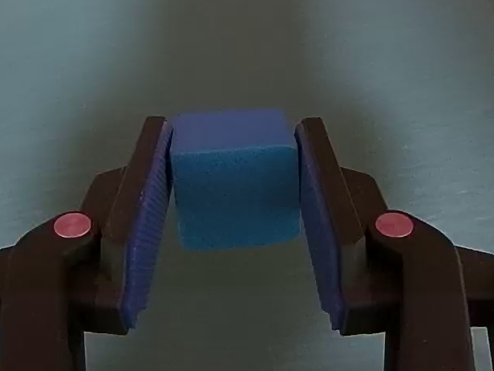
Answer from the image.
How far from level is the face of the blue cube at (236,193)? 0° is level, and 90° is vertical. 52 degrees
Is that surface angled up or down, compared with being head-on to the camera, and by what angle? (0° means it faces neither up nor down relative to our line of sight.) down by 31 degrees
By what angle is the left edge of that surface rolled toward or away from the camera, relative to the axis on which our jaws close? toward the camera by 3 degrees
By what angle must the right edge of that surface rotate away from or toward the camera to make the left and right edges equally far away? turn it toward the camera by 5 degrees
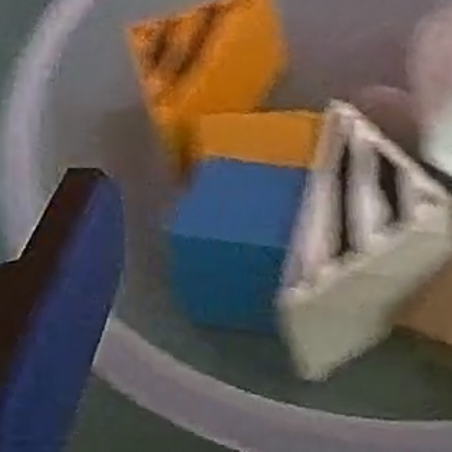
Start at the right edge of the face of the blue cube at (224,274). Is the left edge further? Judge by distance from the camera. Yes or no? yes
